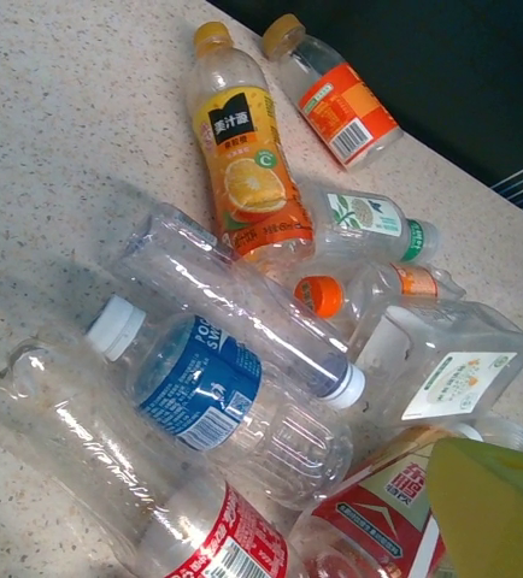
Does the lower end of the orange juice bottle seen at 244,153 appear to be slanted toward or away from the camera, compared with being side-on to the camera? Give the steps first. Ends: lower 277,268; upper 206,23
Axis, upper to lower (right, down, forward): x=0.25, y=0.93, z=-0.27
Result: Toward the camera
